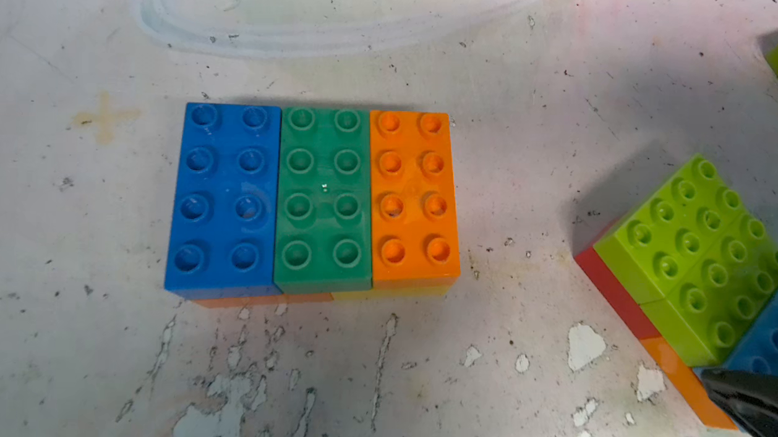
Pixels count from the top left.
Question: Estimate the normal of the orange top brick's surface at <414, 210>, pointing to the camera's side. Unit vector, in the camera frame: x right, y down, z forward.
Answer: x=0.00, y=-0.30, z=-0.95

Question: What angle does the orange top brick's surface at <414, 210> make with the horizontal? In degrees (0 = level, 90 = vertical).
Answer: 1°

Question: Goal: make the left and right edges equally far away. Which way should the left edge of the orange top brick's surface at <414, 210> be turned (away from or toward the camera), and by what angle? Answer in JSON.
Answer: {"turn": "away", "degrees": 4}

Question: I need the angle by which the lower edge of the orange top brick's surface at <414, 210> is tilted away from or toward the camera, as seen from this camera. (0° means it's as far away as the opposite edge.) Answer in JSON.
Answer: {"direction": "toward", "degrees": 19}

